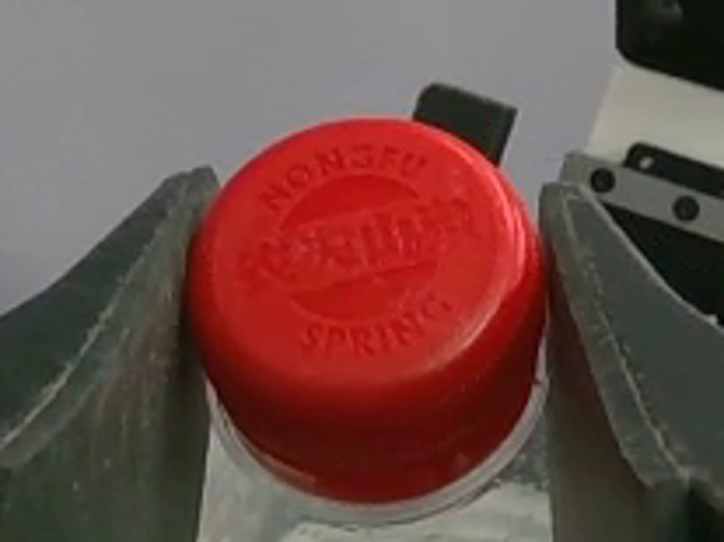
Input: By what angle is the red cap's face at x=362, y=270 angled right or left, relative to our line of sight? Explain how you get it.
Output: Normal (right, down, forward): x=-0.09, y=-0.49, z=-0.87
Result: Left by 6°
